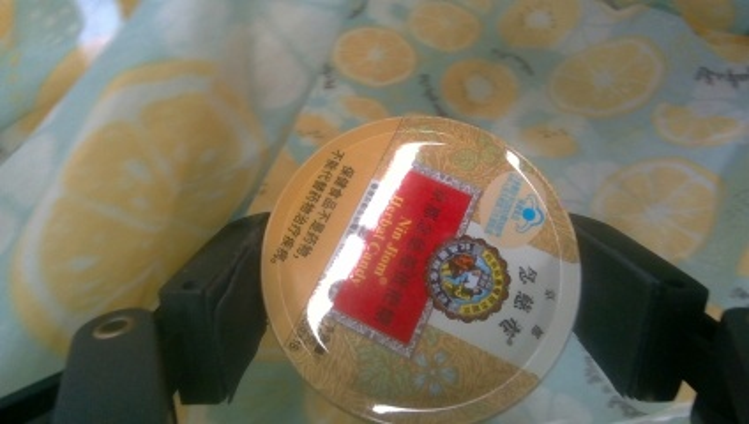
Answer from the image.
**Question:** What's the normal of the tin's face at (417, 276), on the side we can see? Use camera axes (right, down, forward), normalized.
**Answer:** (-0.02, -0.28, -0.96)

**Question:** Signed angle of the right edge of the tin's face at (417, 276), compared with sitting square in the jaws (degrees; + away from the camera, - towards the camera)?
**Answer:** -1

